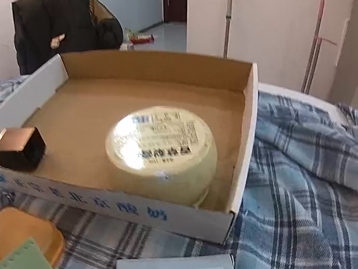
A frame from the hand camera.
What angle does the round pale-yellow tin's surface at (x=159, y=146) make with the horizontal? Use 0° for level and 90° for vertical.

3°.

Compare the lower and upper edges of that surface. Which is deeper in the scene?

The upper edge.

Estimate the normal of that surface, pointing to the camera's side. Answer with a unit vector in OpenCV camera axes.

(-0.01, -0.77, -0.64)

